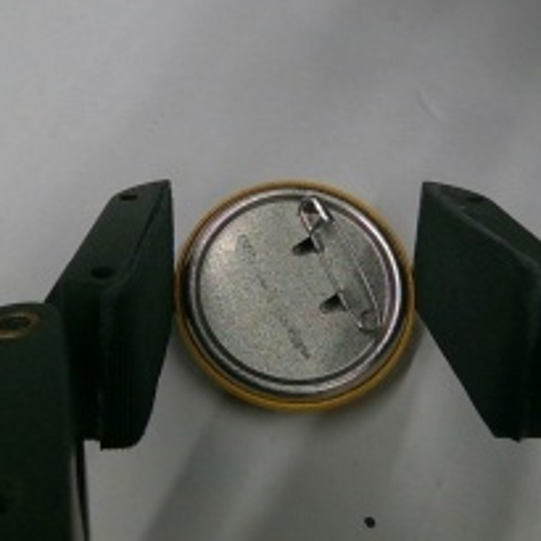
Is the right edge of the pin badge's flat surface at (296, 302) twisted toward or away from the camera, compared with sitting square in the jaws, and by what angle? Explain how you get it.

Normal (right, down, forward): x=0.05, y=-0.34, z=-0.94
Line between the fingertips: x=1.00, y=0.00, z=0.02
Result: Away from the camera by 2°.

